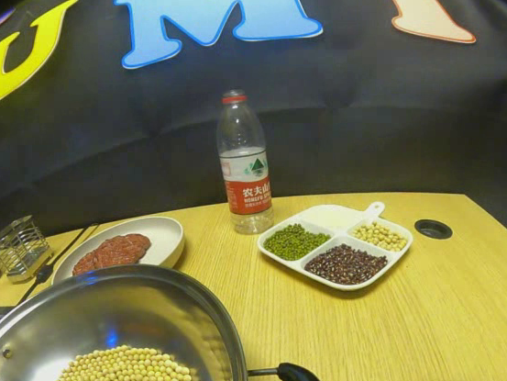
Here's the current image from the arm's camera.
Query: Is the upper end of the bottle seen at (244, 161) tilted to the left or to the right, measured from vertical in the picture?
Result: Left.
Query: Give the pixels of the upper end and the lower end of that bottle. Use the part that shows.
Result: (233, 90) and (254, 233)
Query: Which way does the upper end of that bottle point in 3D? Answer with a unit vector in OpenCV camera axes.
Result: (-0.12, -0.98, -0.19)
